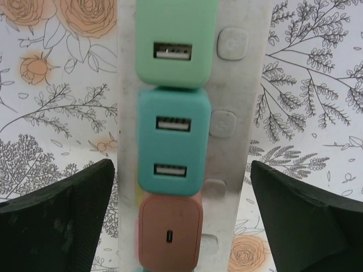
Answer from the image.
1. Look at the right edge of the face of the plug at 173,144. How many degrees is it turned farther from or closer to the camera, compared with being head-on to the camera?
Closer to the camera by 5 deg.
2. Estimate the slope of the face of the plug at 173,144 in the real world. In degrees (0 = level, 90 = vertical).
3 deg.
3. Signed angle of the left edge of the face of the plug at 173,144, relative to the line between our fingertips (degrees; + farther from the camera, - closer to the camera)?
3
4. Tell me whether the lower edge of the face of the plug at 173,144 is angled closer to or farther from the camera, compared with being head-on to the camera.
Farther from the camera.
